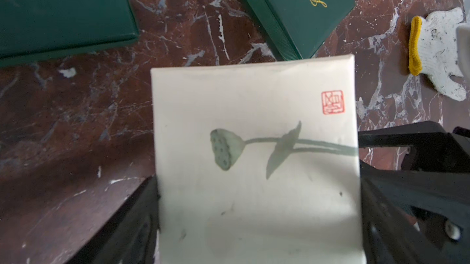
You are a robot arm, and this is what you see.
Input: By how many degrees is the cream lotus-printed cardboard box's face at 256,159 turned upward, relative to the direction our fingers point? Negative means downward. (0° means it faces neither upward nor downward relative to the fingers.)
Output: 28
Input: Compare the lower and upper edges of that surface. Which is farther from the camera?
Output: Lower.
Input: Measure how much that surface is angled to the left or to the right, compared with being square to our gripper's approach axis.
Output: 2 deg left.
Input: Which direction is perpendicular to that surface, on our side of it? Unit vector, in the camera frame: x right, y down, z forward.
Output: [-0.16, 0.24, -0.96]
